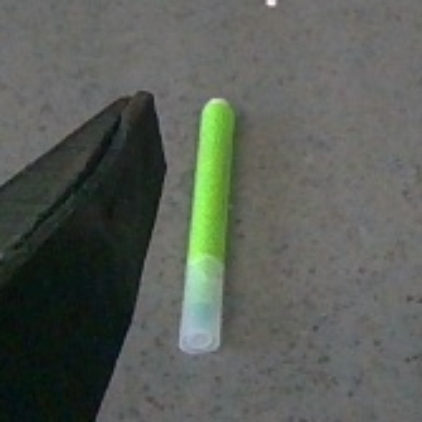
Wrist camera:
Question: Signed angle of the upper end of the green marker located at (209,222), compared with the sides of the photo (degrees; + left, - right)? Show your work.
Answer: Ends: upper (218,99); lower (199,352)
Result: -4

